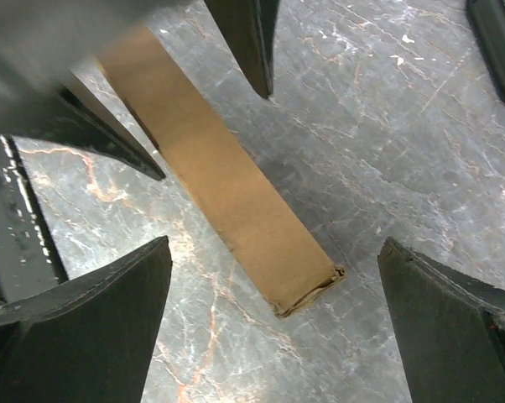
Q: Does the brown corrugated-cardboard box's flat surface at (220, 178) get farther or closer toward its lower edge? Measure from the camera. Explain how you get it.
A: Normal (right, down, forward): [-0.04, -0.29, -0.96]
Result: Closer.
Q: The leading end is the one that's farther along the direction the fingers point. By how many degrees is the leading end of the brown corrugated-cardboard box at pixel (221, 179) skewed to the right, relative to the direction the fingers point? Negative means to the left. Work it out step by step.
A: Ends: upper (120, 40); lower (311, 302)
Axis, lower to upper (right, down, forward): [-0.58, -0.78, 0.26]
Fingers: [0.05, -0.77, 0.63]
Result: -39
